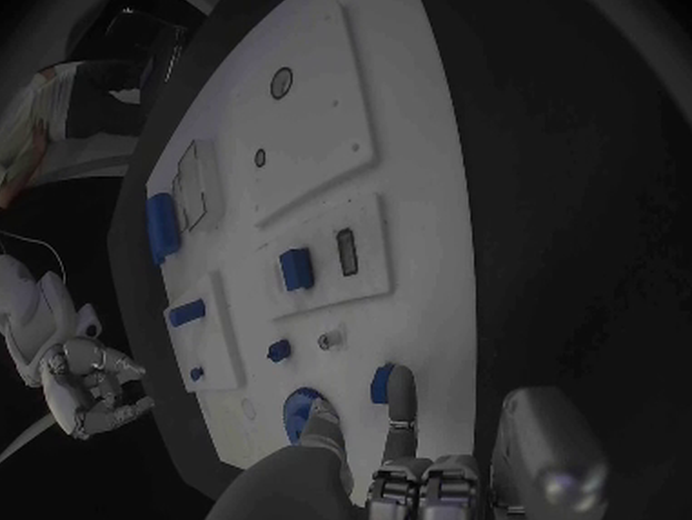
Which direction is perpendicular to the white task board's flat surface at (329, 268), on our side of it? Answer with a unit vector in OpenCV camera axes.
x=-0.50, y=0.07, z=-0.86
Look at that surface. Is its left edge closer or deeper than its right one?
deeper
